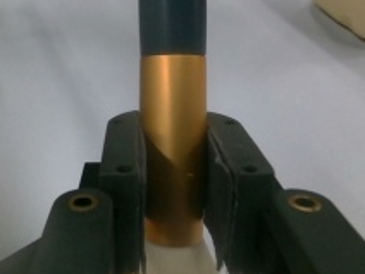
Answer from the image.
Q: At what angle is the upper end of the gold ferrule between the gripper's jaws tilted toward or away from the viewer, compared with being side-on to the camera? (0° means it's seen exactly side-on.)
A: Toward by 24°
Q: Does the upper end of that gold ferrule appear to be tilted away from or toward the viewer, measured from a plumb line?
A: Away
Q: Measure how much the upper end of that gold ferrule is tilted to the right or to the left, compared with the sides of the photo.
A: Left by 2°
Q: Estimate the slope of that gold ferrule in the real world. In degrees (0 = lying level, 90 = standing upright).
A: 58°
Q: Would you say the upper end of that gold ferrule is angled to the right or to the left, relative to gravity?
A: Right
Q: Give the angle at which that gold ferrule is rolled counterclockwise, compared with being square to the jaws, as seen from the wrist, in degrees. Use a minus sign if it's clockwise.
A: 4
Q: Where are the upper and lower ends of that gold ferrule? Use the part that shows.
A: (171,55) and (178,245)
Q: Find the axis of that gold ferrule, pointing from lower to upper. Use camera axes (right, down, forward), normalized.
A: (-0.02, -0.94, -0.35)
